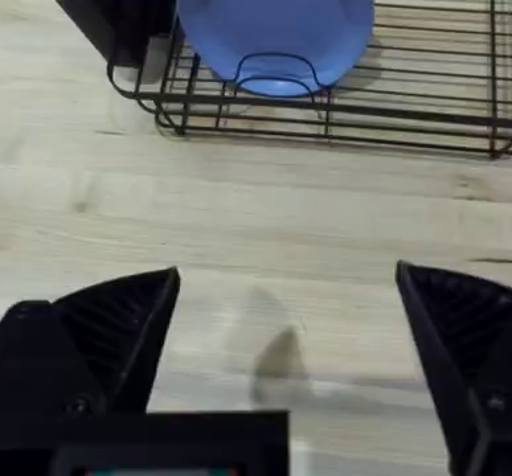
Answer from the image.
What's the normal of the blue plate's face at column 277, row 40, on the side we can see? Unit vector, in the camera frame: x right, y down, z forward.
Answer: x=-0.12, y=0.63, z=-0.77
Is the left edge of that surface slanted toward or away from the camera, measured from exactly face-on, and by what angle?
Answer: away by 5 degrees
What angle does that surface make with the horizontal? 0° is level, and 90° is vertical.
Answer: 55 degrees
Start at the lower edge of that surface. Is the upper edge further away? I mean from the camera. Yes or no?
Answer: no
